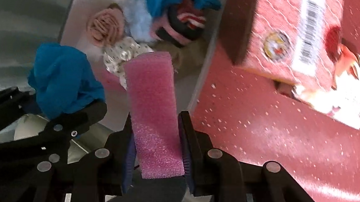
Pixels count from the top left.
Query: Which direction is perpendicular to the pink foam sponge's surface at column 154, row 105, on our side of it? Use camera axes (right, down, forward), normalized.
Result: [0.02, 0.29, -0.96]
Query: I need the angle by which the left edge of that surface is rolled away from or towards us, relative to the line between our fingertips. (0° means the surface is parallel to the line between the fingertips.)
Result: Away by 5 degrees.
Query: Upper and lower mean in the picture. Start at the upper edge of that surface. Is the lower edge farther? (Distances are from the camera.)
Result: Yes.
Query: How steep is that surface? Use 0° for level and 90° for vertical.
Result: 15 degrees.
